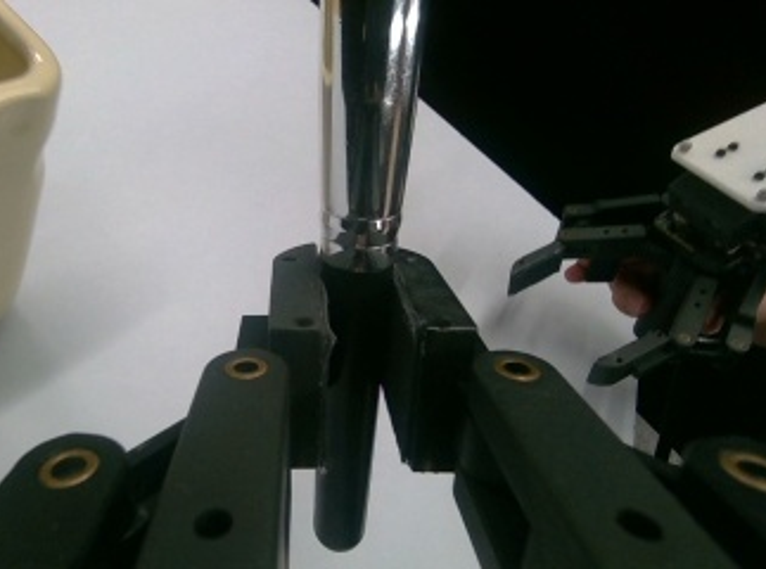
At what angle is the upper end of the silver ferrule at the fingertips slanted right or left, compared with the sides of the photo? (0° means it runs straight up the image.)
right by 3°
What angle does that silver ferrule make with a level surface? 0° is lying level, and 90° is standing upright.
57°
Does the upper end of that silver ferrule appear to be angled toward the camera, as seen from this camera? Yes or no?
yes
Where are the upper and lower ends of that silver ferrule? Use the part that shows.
(373,1) and (358,269)
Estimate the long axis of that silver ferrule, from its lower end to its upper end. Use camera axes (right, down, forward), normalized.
(0.07, -0.85, -0.51)
